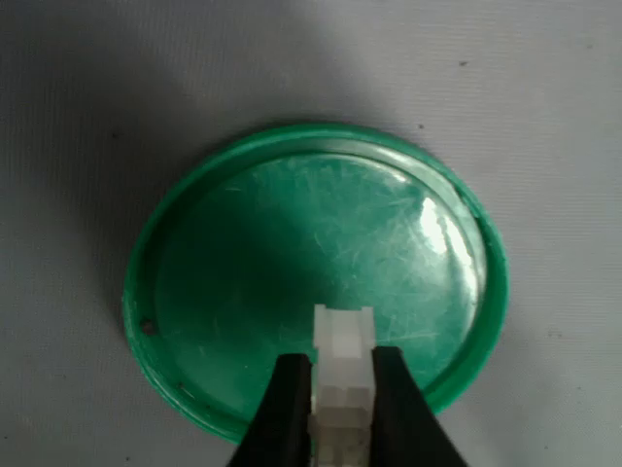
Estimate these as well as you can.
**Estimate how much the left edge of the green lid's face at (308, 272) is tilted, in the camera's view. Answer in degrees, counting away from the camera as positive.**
-5

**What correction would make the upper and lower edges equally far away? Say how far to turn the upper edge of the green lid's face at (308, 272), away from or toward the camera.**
Turn it away from the camera by 31 degrees

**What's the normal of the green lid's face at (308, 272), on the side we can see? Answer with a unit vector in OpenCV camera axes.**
[0.08, 0.45, -0.89]

